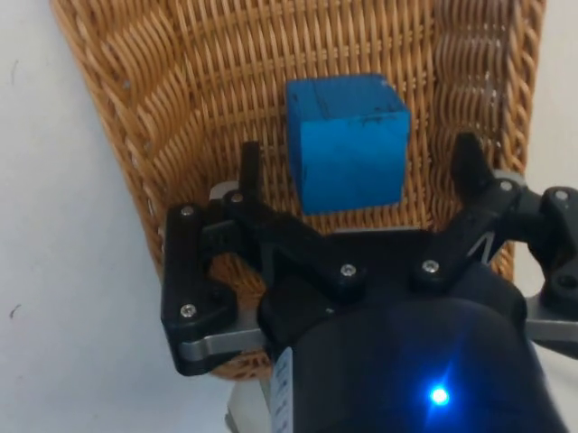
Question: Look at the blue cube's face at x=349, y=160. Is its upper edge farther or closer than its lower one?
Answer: closer

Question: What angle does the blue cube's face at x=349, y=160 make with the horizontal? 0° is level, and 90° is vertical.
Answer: 1°

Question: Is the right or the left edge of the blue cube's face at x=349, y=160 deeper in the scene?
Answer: right

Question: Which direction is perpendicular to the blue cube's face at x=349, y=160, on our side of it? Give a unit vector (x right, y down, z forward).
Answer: [0.10, 0.59, -0.80]

